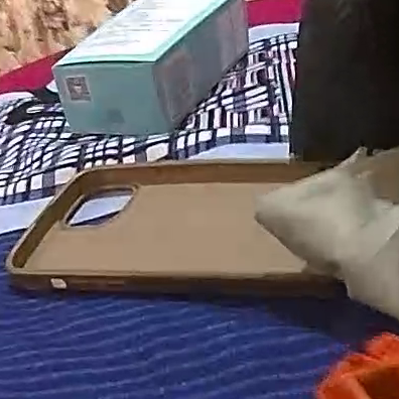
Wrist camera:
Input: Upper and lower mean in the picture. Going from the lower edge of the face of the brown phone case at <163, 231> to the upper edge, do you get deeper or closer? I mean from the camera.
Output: Deeper.
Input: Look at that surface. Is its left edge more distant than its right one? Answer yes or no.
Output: Yes.
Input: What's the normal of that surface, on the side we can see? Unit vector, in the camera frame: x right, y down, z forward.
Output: (-0.25, -0.85, -0.47)
